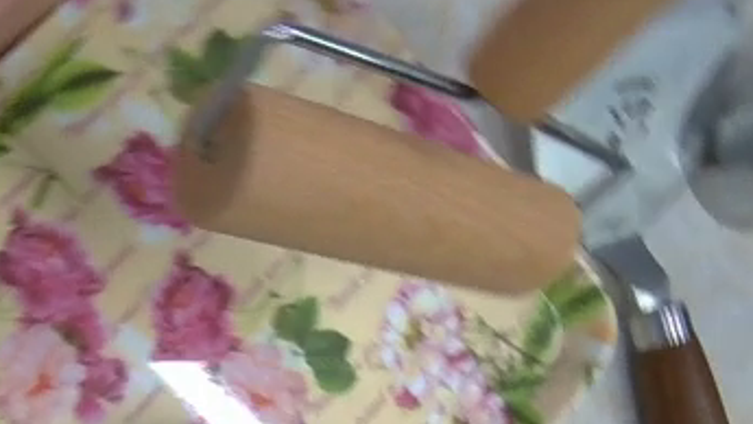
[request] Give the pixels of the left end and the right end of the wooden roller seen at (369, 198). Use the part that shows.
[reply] (180, 141) and (573, 260)
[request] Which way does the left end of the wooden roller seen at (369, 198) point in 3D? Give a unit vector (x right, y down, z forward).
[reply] x=-0.73, y=-0.25, z=-0.63
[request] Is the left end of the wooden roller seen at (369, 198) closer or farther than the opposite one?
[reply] closer
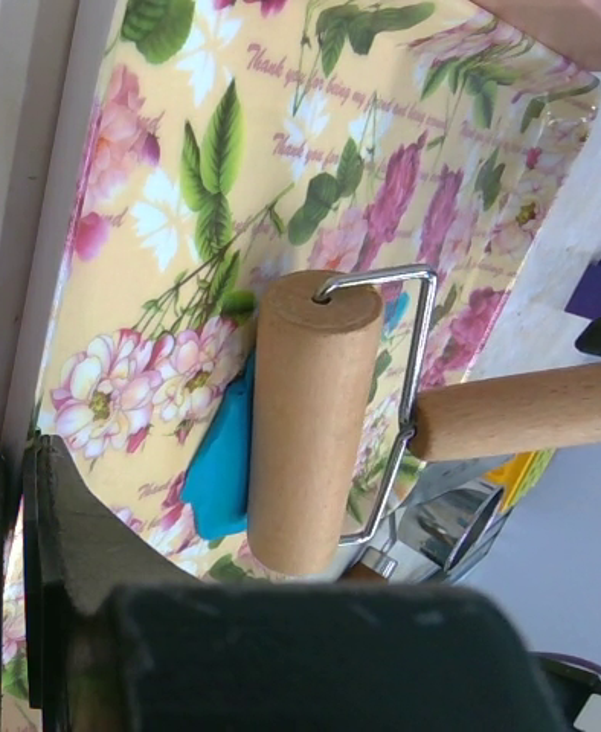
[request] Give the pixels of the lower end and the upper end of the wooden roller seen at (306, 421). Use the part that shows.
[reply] (286, 573) and (326, 271)
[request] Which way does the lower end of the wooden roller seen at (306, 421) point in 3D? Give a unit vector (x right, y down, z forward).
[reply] x=-0.09, y=0.82, z=0.57
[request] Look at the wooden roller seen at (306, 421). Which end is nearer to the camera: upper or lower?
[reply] upper
